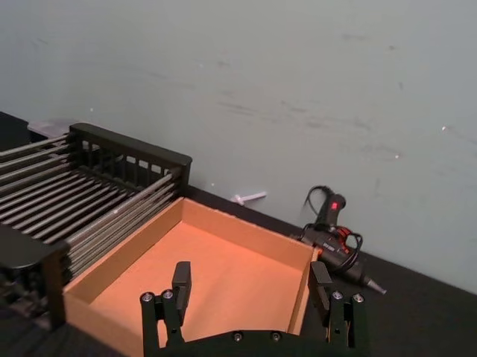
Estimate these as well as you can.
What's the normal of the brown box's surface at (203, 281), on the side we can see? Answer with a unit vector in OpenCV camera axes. (0.18, -0.88, -0.43)
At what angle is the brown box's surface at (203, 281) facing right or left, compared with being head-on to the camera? right by 9 degrees
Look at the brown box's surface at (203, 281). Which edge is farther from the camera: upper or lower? the upper edge
